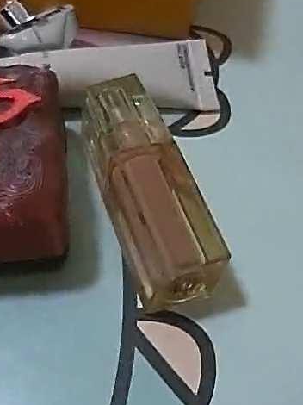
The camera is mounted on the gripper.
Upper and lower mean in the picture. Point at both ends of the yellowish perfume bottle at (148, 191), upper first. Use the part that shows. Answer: (102, 82) and (193, 300)
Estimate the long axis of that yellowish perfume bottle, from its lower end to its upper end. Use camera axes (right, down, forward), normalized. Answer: x=-0.32, y=-0.77, z=0.55
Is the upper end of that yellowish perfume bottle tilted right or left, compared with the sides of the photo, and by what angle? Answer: Left by 23°.
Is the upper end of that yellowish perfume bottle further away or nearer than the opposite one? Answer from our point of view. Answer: Further away.
